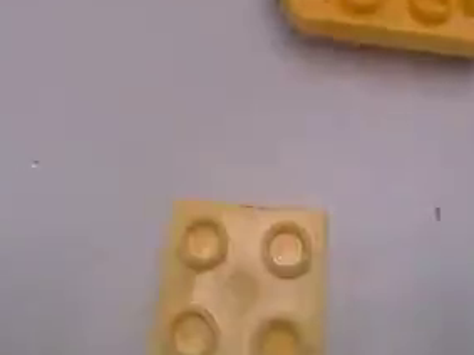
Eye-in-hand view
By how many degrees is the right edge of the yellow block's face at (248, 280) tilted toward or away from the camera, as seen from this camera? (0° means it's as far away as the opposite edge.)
toward the camera by 4 degrees
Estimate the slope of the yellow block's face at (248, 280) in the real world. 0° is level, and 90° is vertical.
3 degrees
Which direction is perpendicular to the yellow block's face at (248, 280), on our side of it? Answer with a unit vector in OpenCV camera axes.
[-0.08, -0.19, -0.98]
